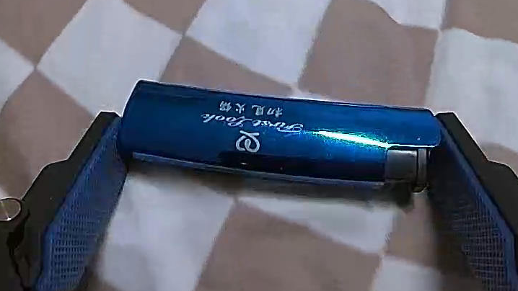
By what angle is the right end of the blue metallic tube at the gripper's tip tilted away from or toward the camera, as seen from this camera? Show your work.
Ends: right (440, 150); left (120, 116)
Axis, left to right (right, down, forward): x=0.99, y=0.12, z=-0.08
Result: 3° toward.
